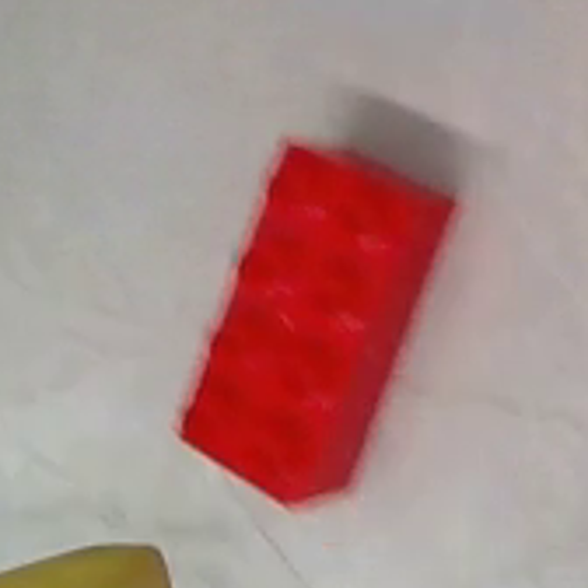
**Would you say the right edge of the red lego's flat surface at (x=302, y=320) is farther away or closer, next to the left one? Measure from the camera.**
closer

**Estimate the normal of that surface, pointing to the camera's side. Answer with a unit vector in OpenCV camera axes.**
x=-0.51, y=0.05, z=-0.86

